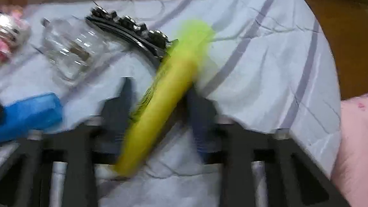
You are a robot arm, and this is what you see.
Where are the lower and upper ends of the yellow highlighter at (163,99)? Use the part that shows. (117,173) and (204,22)
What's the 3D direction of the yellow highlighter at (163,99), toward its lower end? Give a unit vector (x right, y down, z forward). x=-0.44, y=0.87, z=-0.21
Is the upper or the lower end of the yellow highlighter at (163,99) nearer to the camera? lower
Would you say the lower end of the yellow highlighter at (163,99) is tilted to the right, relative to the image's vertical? no
